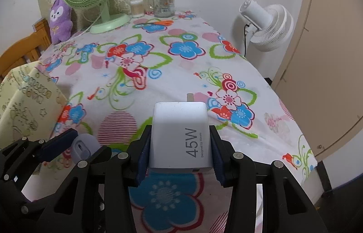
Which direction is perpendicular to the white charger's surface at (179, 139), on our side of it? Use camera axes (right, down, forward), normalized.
x=-0.06, y=-0.47, z=-0.88
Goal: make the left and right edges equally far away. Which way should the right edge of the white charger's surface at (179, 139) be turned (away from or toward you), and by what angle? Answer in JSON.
{"turn": "away", "degrees": 4}
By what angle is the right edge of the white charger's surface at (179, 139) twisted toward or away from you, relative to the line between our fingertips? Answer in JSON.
{"direction": "toward", "degrees": 4}
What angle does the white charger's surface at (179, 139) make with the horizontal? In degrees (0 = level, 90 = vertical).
6 degrees
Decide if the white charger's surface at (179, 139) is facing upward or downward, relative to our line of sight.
up
